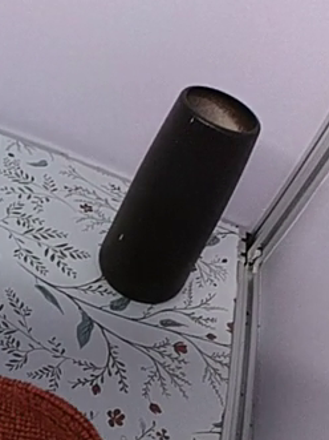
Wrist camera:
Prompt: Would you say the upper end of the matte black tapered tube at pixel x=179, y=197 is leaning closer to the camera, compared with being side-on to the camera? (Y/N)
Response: Y

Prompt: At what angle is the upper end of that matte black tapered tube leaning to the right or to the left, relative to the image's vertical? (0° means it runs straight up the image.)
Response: Right by 26 degrees

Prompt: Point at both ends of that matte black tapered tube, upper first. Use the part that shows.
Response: x=226, y=94 and x=129, y=298

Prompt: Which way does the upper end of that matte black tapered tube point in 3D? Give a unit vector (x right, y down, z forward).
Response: [0.35, -0.73, -0.59]

